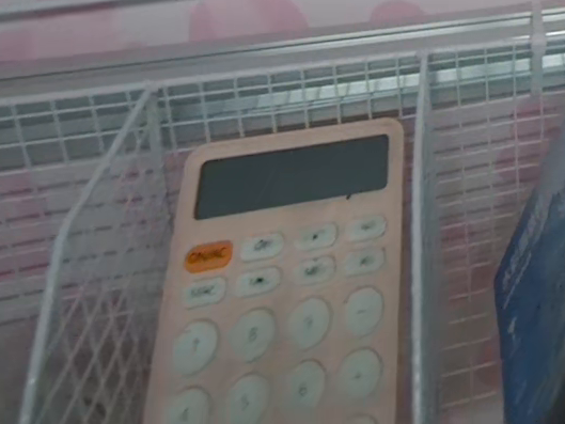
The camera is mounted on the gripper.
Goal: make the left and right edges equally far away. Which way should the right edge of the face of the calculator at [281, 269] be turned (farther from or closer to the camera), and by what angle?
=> turn it farther from the camera by 10 deg
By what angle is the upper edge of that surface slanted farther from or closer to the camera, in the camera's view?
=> farther from the camera by 10 deg
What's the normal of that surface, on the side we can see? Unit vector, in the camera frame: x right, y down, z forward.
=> (-0.17, -0.23, -0.96)
